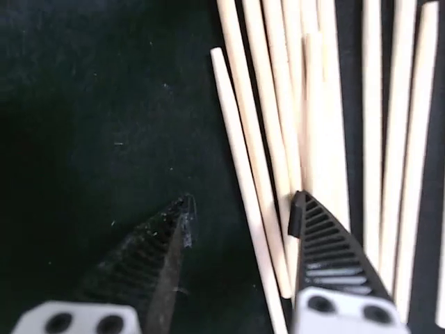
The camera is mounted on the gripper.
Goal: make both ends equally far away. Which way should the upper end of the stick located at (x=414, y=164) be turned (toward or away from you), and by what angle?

Turn it 18° away from me

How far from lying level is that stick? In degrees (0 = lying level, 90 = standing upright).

1°

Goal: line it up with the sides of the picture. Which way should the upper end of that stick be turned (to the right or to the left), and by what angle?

Turn it 5° left

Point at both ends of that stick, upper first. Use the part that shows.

(x=428, y=2) and (x=398, y=320)

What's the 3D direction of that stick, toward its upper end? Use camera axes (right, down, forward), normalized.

[-0.06, -0.96, -0.28]

